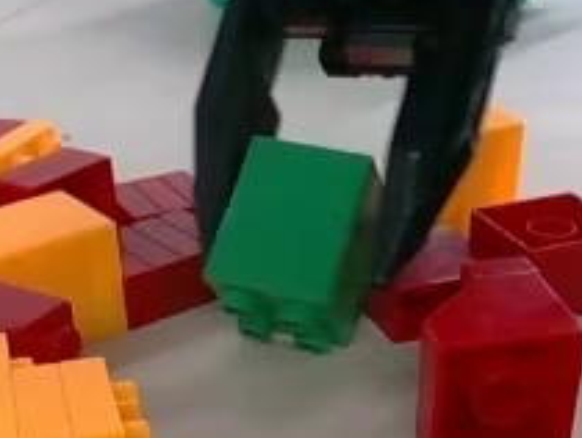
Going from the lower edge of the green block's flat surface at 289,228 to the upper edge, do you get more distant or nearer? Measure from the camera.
More distant
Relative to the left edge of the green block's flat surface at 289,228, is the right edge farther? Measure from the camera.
No
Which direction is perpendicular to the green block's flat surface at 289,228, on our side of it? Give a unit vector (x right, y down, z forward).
x=-0.31, y=-0.43, z=-0.85
